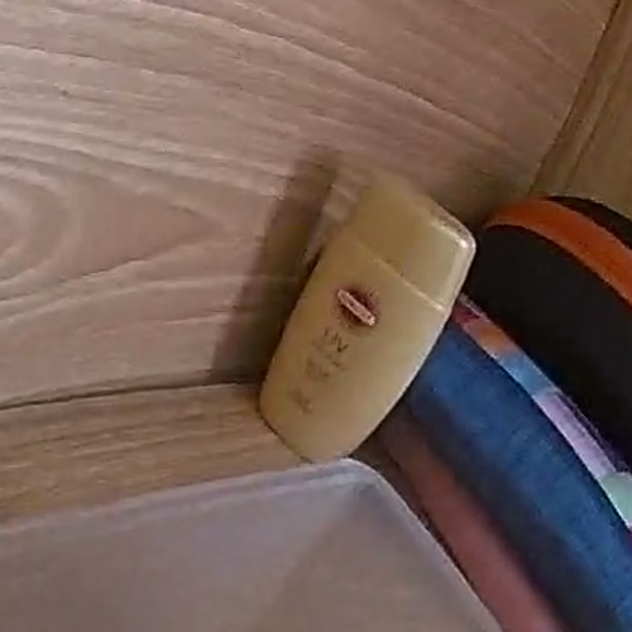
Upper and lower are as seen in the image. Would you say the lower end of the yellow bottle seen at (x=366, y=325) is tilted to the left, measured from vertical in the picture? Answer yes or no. Yes.
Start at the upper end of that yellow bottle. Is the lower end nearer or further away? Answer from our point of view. Further away.
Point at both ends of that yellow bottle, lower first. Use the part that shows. (x=296, y=452) and (x=429, y=198)
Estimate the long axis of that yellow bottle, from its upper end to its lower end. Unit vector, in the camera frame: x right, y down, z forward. [-0.46, 0.82, 0.34]
